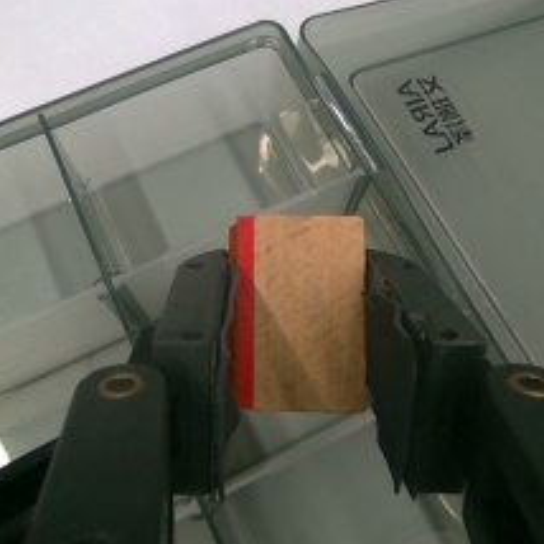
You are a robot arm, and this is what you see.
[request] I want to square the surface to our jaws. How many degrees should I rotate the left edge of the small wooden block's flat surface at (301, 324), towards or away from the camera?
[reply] 0 deg
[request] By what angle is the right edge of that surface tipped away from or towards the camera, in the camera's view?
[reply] 6 deg away from the camera
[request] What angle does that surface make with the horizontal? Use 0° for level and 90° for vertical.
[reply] 21 deg
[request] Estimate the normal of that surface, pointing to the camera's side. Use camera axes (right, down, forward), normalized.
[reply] x=0.05, y=0.04, z=-1.00
